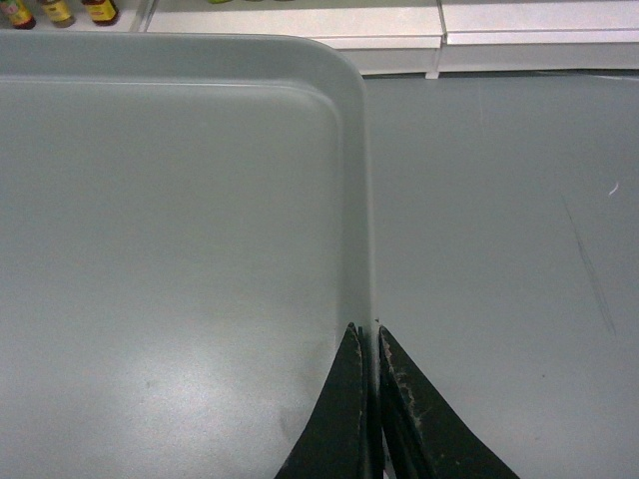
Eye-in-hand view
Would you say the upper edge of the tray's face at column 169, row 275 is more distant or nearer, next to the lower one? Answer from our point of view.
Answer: more distant
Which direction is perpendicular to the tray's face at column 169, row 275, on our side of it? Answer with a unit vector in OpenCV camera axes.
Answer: (0.00, -0.51, -0.86)
